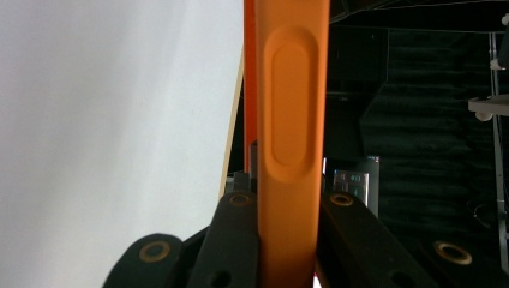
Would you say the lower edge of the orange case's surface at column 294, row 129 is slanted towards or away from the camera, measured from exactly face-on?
Away
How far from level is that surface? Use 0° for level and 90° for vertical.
76 degrees
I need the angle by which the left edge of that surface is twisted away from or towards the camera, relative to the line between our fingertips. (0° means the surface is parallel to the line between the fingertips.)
1 degree towards
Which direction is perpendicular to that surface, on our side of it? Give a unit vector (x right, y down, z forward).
x=0.02, y=0.27, z=-0.96
